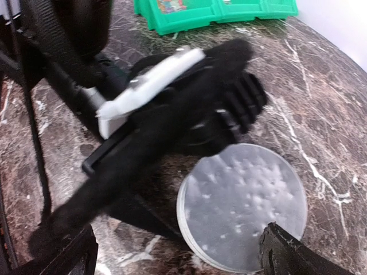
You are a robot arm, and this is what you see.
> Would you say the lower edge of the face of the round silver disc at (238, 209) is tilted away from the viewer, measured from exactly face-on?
No.
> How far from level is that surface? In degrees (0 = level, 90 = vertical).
2 deg.
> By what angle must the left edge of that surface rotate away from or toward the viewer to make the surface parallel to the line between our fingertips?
0 deg.
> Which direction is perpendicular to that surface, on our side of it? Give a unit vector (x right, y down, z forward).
[0.01, -0.55, -0.84]
